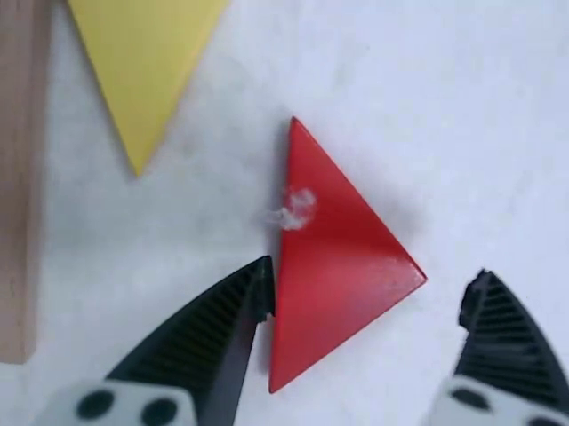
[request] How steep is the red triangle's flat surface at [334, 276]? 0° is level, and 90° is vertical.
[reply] 4°.
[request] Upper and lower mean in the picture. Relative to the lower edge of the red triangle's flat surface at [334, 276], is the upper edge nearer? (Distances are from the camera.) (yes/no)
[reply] Yes.
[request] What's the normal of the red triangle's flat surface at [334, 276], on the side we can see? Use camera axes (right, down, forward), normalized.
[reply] x=-0.02, y=0.22, z=-0.98
